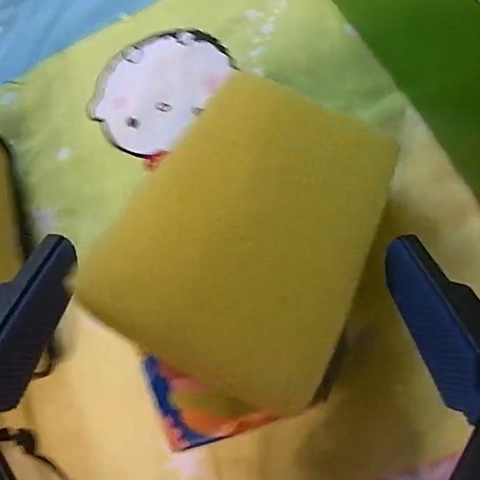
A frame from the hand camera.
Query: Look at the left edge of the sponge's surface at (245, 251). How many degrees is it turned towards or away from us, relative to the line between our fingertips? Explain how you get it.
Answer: Normal (right, down, forward): x=0.11, y=-0.28, z=-0.95
Line between the fingertips: x=1.00, y=0.00, z=0.01
Result: towards us by 6 degrees
